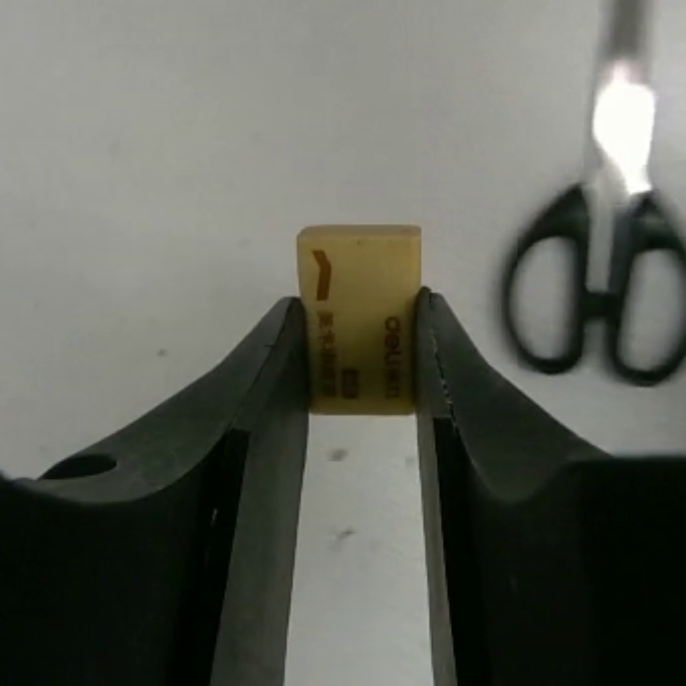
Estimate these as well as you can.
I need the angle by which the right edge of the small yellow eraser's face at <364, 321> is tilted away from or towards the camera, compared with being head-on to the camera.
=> 0 degrees
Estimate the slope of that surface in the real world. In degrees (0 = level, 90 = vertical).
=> 11 degrees
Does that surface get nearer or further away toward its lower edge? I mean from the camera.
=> further away
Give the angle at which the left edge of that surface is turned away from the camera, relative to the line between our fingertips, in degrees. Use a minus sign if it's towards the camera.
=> -3
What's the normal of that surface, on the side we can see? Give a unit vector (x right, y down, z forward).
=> [-0.02, 0.28, -0.96]
